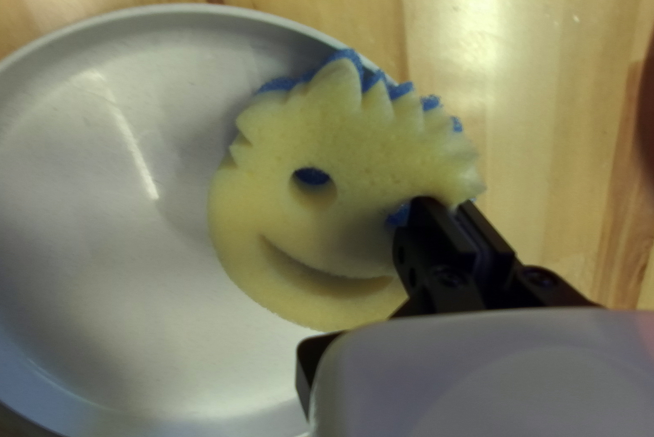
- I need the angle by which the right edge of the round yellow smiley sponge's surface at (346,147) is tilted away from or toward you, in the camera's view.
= 3° toward me.
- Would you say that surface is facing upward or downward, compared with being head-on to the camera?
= Downward.
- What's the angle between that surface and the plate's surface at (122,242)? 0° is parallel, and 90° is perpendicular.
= 20°.
